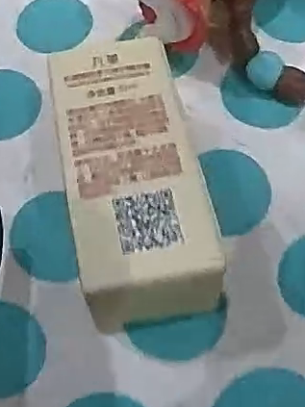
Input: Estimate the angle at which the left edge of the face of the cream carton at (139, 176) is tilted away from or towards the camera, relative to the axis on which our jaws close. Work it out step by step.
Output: Normal (right, down, forward): (0.00, -0.43, -0.90)
Line between the fingertips: (1.00, 0.00, -0.01)
Result: 0 degrees
